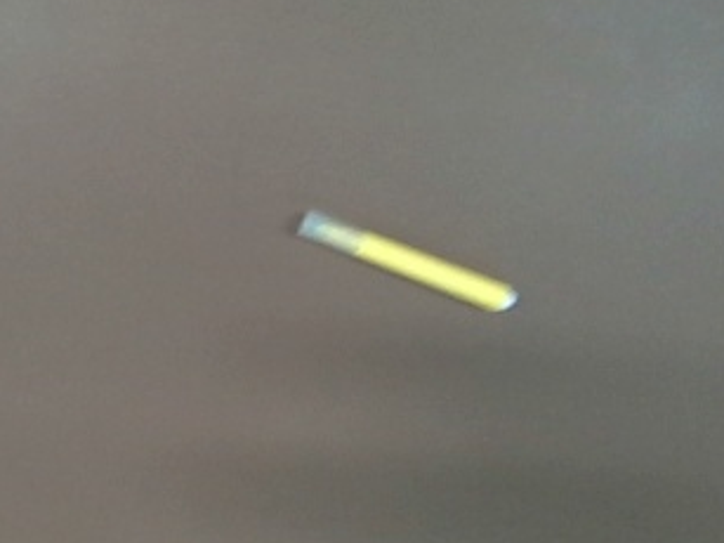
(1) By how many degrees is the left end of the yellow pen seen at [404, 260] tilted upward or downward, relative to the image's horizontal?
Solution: Up by 21°.
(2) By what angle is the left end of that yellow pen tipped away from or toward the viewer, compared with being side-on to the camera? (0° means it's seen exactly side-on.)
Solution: Toward by 16°.
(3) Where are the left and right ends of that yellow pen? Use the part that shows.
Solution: [300, 220] and [515, 304]
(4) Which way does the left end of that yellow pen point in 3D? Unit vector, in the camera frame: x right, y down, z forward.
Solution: (-0.90, -0.37, -0.24)
